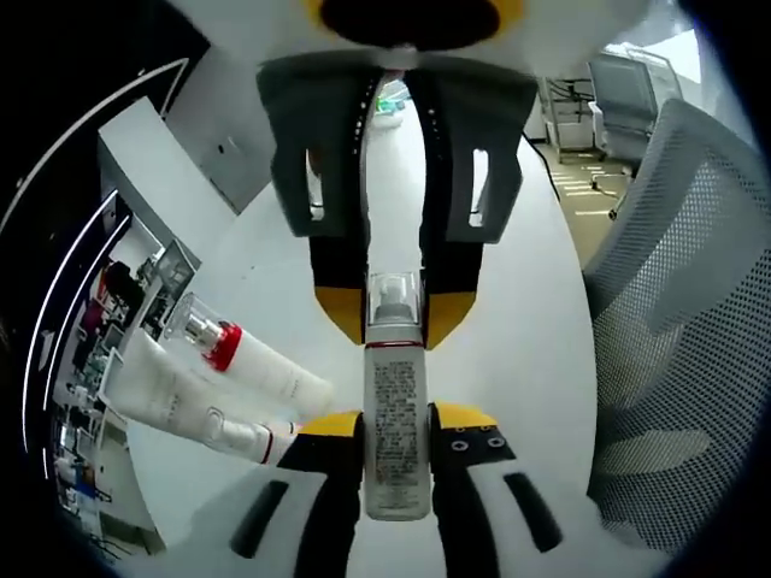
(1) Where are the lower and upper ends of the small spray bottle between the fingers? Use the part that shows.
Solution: x=396, y=520 and x=391, y=274
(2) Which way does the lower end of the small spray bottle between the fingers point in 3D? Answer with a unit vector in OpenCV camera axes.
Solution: [0.00, 0.82, -0.58]
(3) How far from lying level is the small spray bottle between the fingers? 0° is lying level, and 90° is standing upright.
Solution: 5°
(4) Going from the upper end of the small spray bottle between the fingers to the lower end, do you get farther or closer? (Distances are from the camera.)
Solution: closer
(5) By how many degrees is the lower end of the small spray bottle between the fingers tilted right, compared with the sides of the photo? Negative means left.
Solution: 1
